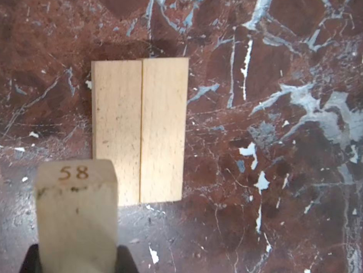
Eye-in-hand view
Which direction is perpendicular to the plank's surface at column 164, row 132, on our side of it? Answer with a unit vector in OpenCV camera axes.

x=0.42, y=0.27, z=-0.87

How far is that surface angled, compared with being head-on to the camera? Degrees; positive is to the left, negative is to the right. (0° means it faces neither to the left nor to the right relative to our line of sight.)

-23

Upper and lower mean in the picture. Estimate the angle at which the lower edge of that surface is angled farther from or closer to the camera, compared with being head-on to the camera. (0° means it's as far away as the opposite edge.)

16° farther

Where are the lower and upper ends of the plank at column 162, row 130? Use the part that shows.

column 160, row 205 and column 164, row 57

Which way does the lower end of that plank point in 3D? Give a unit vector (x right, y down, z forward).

x=-0.05, y=0.96, z=0.27

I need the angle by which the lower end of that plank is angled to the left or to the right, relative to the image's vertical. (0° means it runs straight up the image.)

2° left

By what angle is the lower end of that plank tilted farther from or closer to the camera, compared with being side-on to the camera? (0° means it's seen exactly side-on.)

16° farther

